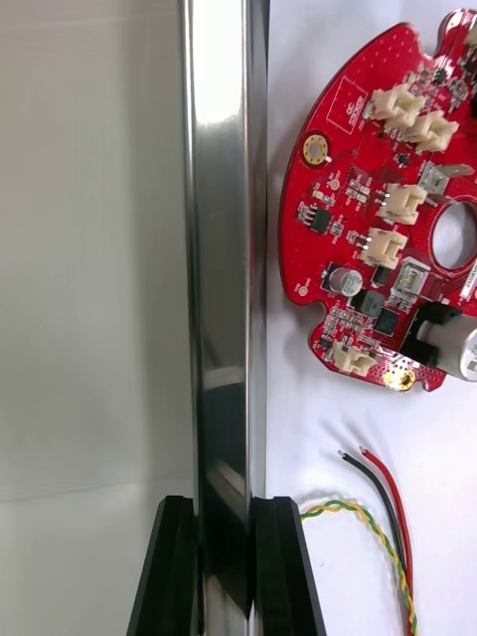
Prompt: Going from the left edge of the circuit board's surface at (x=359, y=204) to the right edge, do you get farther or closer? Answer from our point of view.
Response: farther

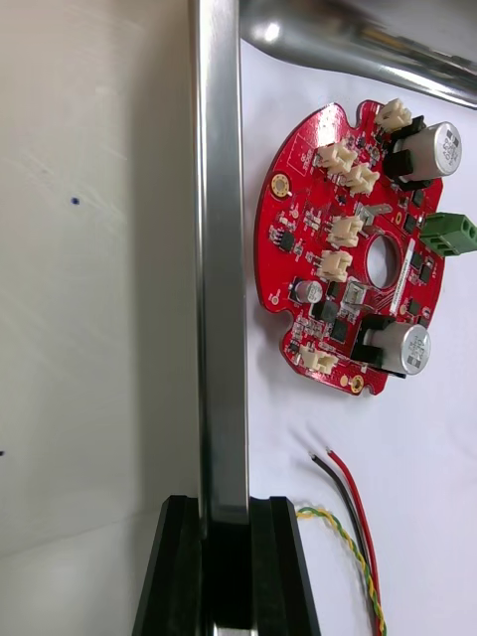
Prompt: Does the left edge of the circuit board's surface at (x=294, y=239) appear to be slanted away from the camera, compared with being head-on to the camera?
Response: no

